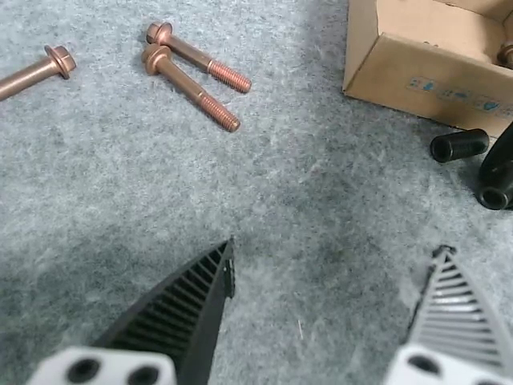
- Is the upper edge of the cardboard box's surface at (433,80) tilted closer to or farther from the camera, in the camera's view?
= closer
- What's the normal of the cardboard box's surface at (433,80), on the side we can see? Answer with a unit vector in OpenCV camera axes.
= x=-0.18, y=0.86, z=-0.47
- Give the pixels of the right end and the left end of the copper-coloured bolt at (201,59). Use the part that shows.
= (249,89) and (148,27)
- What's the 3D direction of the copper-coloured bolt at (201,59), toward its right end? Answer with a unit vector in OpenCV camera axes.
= x=0.85, y=0.53, z=0.01
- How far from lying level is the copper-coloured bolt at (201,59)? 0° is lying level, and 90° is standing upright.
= 5°
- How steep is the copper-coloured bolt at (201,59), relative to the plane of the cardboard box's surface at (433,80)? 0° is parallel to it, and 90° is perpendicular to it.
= 17°
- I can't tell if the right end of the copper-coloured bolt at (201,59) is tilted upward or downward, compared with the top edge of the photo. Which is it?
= down
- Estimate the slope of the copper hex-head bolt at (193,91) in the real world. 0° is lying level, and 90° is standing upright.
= 4°
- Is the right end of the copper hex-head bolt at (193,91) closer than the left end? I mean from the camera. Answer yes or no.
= yes
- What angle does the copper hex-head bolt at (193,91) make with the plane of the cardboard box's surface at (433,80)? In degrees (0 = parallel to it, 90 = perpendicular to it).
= 29°
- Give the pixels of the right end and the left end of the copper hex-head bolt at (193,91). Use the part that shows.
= (237,129) and (145,49)
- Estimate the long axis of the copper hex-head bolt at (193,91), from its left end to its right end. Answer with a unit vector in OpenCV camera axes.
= x=0.74, y=0.66, z=-0.11
